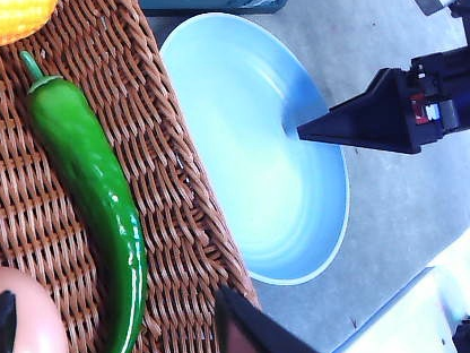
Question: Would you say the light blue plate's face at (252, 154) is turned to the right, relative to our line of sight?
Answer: Yes.

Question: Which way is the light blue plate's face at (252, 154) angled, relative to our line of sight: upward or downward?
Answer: Up.

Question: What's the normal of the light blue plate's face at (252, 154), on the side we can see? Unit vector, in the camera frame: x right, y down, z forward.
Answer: (0.71, -0.28, -0.65)

